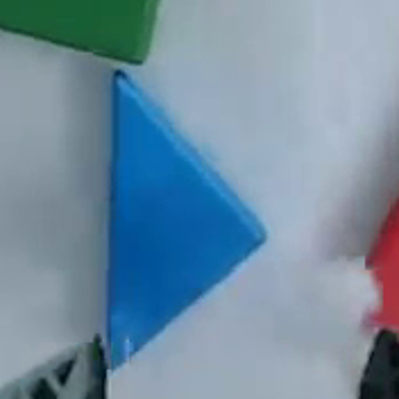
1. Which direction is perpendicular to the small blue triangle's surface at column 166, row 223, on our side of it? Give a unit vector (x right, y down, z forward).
[-0.06, 0.23, -0.97]
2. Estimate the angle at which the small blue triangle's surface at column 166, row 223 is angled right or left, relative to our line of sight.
left by 5°
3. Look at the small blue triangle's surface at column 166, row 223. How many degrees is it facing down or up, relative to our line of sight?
down by 15°
